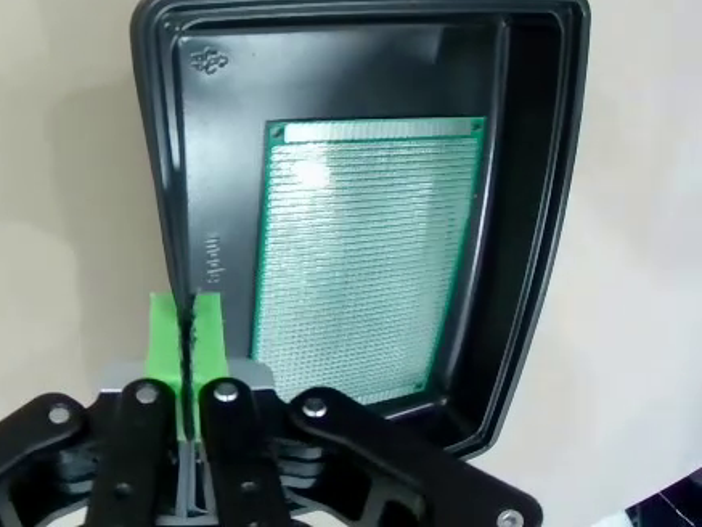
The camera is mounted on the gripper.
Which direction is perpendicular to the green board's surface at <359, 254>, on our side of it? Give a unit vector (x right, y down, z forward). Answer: [0.35, 0.49, -0.80]
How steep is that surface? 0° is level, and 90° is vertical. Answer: 3 deg
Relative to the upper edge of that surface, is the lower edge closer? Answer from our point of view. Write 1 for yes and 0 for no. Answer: 0
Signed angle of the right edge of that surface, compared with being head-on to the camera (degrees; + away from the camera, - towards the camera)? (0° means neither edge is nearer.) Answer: 24
